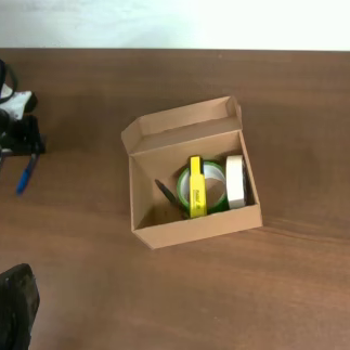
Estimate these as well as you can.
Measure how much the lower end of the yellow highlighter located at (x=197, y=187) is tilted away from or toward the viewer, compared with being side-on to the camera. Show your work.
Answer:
Ends: lower (x=198, y=218); upper (x=195, y=156)
Axis, upper to lower (right, down, forward): [0.03, 0.95, -0.30]
Result: 16 degrees toward
